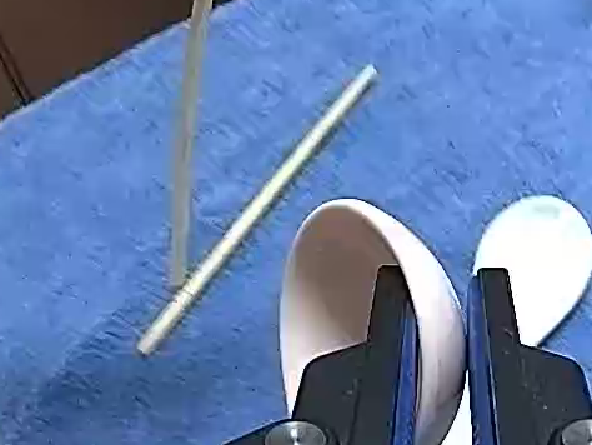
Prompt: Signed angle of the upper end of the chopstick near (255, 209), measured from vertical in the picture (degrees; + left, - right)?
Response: -39

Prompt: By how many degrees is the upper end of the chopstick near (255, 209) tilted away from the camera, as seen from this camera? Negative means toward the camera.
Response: 26

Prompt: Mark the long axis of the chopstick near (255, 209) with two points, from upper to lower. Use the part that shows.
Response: (374, 66) and (140, 353)

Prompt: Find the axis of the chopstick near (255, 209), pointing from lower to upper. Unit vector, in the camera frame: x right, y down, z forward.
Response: [0.55, -0.71, 0.44]

